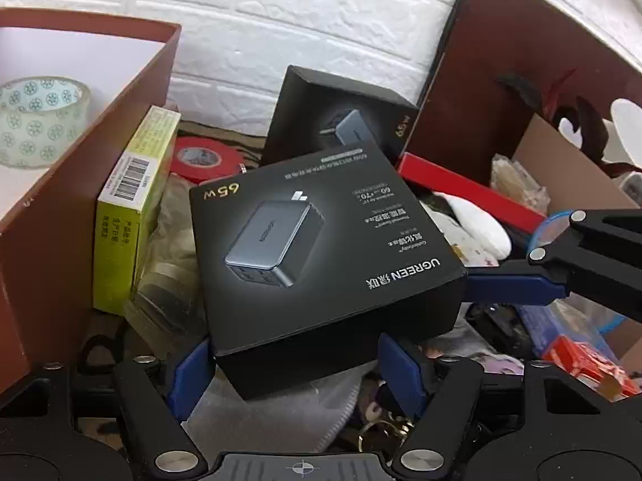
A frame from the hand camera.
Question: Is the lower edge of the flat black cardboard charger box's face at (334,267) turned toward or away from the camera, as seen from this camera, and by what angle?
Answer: toward by 37°

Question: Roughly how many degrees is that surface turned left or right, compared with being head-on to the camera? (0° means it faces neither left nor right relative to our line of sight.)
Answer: 0°

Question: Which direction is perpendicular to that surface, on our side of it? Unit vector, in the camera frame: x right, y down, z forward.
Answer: x=-0.03, y=-0.65, z=-0.76

